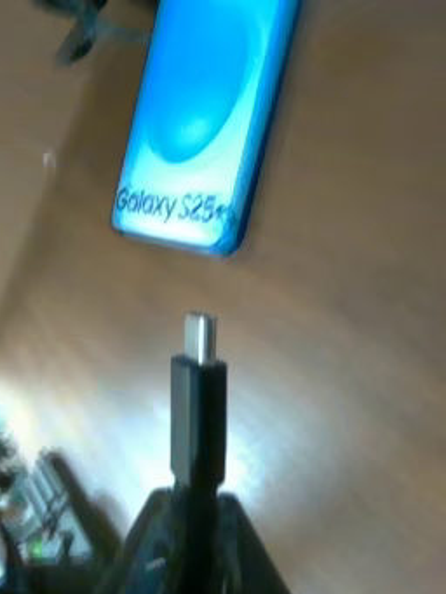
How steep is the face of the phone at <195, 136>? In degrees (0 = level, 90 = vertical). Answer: 9°.
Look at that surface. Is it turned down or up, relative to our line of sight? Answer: Up.
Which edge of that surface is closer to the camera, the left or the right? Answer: Right.
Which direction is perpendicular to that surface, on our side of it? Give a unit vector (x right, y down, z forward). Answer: (-0.66, -0.16, -0.74)
